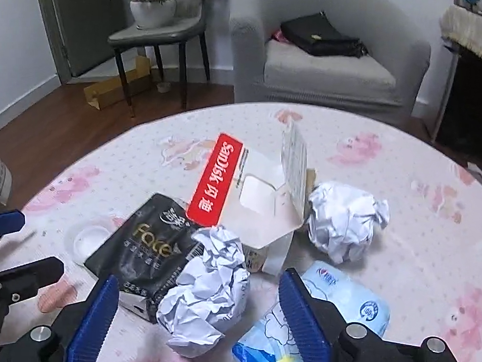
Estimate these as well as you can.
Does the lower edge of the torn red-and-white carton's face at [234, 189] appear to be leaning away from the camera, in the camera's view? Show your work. Normal (right, down, forward): x=0.44, y=-0.57, z=-0.69
Result: no
